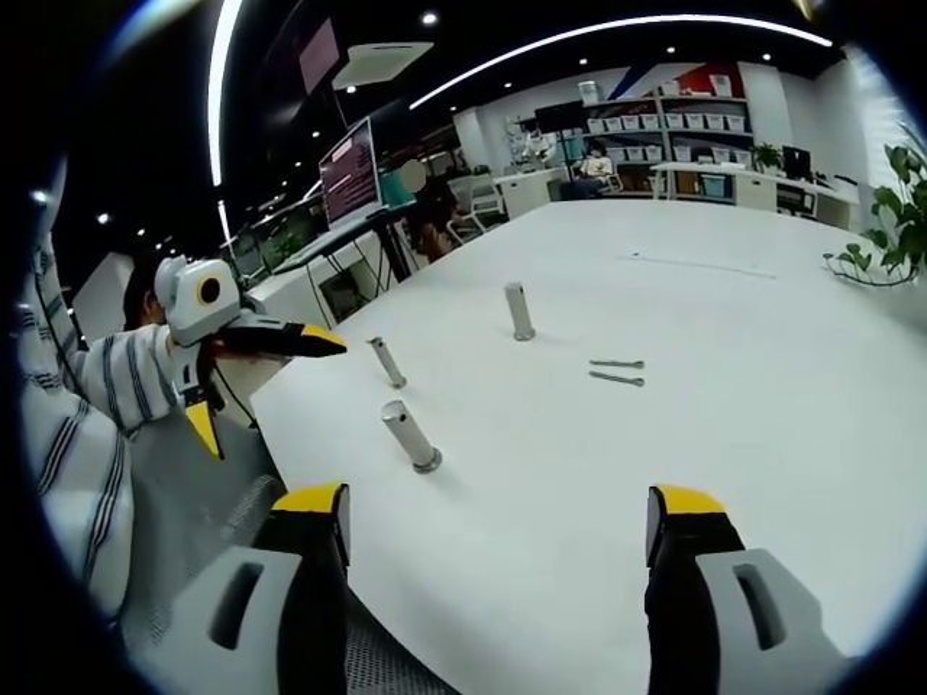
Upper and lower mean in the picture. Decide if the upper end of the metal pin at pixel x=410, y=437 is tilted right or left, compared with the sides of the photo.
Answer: left
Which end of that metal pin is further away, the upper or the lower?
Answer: the lower end
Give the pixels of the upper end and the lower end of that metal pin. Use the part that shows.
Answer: x=387, y=403 and x=434, y=469
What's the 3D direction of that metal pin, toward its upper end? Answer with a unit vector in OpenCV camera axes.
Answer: [-0.31, -0.79, -0.52]
